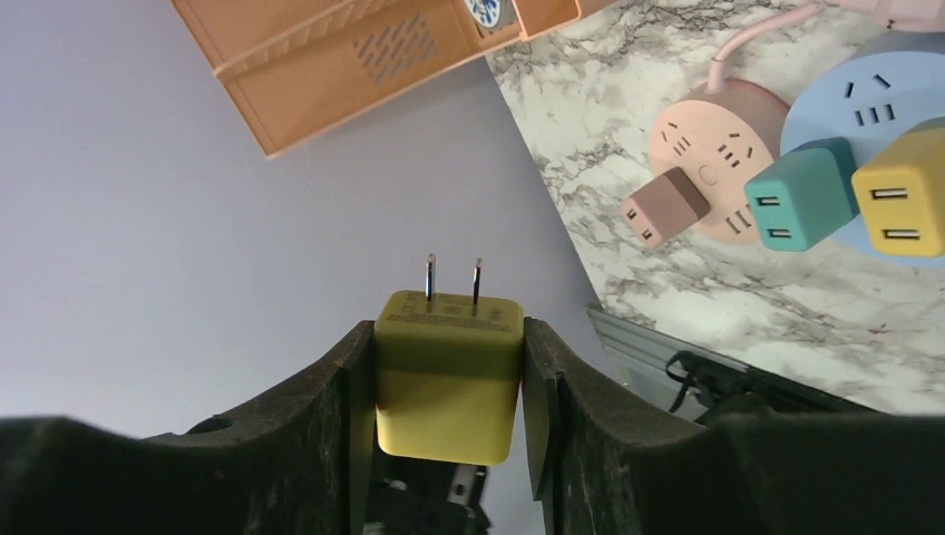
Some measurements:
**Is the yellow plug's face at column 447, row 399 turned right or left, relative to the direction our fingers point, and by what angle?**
5° left

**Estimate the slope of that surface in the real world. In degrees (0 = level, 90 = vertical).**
64°

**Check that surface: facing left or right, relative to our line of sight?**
left

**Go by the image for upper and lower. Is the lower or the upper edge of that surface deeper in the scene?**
lower

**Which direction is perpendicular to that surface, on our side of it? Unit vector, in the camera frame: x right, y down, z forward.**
[-0.07, 0.36, -0.93]

